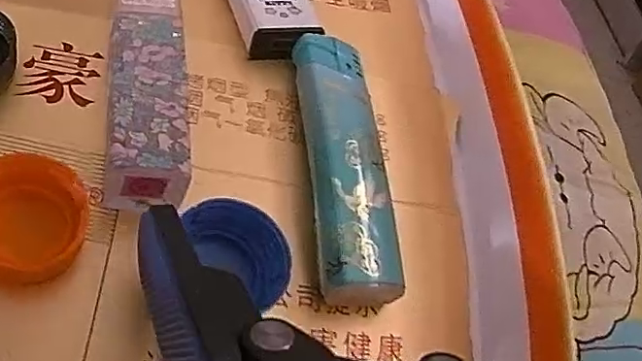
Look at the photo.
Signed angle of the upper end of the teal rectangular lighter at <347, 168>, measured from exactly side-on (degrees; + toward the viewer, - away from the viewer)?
-30
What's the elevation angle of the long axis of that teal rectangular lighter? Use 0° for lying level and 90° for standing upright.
3°.
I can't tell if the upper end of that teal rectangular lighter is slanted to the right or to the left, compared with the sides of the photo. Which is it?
Left.
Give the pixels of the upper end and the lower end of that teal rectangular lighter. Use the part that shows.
<322, 30> and <362, 307>
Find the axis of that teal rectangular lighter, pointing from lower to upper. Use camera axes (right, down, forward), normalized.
x=-0.12, y=-0.88, z=0.46
